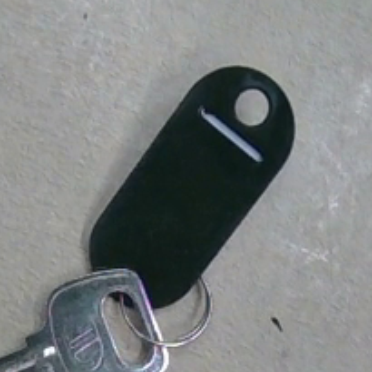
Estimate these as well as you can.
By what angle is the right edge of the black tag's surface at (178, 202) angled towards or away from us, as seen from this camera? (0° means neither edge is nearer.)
7 degrees away
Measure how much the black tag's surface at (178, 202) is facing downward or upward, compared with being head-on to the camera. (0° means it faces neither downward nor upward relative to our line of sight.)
1 degree down
